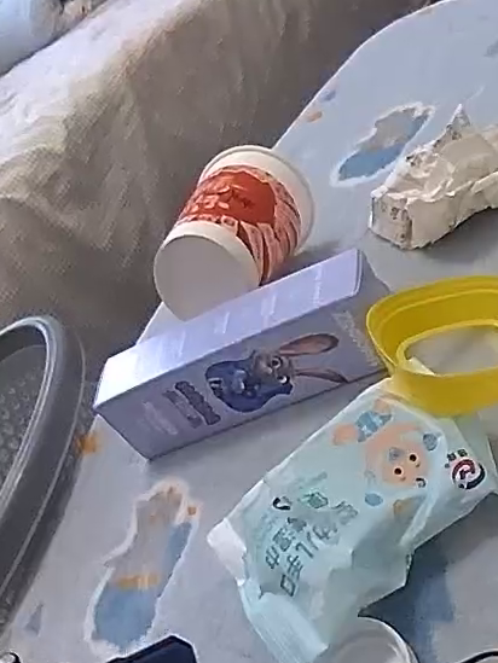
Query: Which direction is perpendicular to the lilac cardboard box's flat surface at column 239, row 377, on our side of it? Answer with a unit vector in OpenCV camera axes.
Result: x=-0.16, y=0.65, z=-0.74
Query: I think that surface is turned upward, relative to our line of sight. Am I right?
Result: no
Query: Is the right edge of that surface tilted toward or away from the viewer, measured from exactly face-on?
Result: toward
